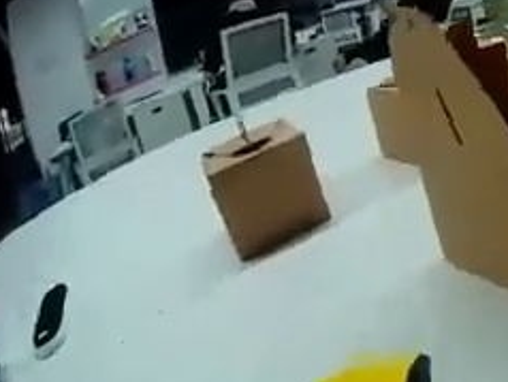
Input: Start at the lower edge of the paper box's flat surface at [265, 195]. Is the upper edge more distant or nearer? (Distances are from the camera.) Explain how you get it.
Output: Normal (right, down, forward): (0.17, 0.26, -0.95)
Result: nearer
